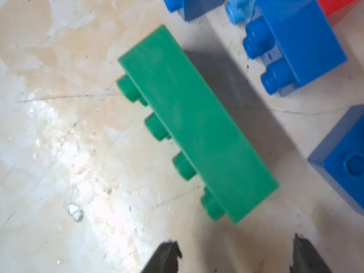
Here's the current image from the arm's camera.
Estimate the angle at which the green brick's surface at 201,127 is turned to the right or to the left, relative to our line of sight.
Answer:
Left by 1 degree
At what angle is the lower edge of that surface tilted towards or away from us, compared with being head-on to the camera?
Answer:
Towards by 2 degrees
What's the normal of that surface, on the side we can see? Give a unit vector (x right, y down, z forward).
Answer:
(-0.09, 0.00, -1.00)
